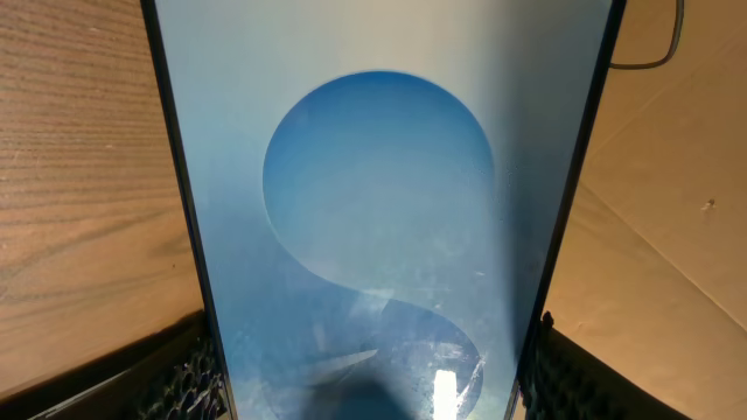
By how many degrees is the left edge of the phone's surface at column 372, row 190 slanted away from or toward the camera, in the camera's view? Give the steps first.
Normal (right, down, forward): [0.02, 0.39, -0.92]
Result: Toward by 1°
